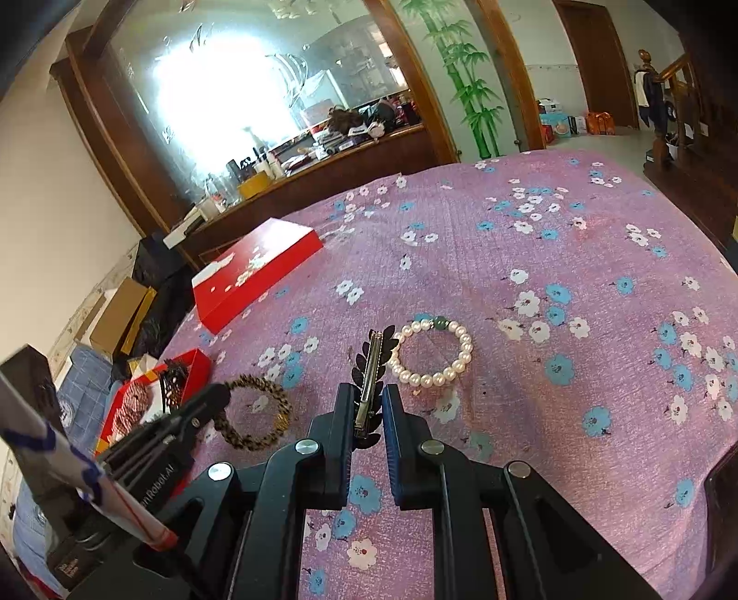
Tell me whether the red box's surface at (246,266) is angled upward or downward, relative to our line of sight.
Up
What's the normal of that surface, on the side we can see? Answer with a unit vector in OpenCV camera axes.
[-0.34, -0.70, -0.62]
